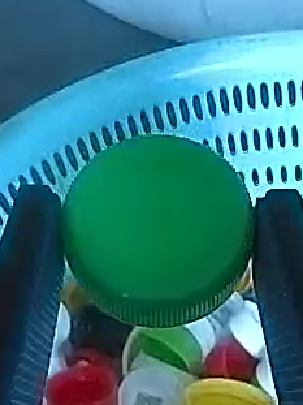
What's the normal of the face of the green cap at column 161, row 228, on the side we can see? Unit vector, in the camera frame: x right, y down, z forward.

(0.01, -0.53, -0.85)

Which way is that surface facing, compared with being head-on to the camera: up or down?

up

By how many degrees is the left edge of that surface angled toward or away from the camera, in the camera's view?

2 degrees toward

